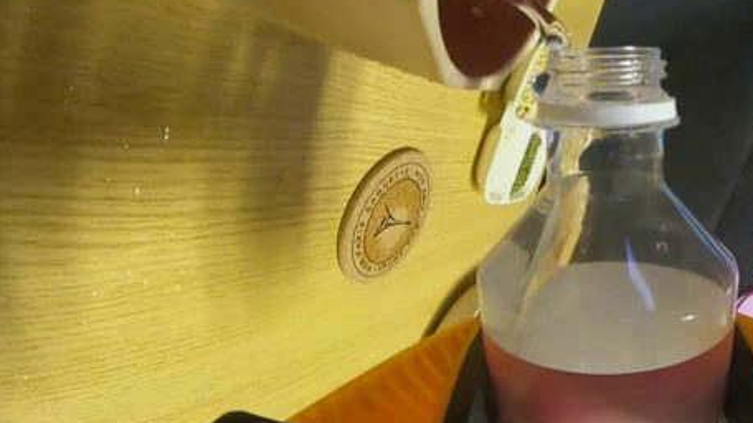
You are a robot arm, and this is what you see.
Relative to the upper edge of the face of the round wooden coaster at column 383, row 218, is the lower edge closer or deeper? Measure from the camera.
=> Deeper.
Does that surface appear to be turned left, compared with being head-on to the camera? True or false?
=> False.
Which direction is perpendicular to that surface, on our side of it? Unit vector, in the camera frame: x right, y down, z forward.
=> [0.79, 0.32, -0.52]
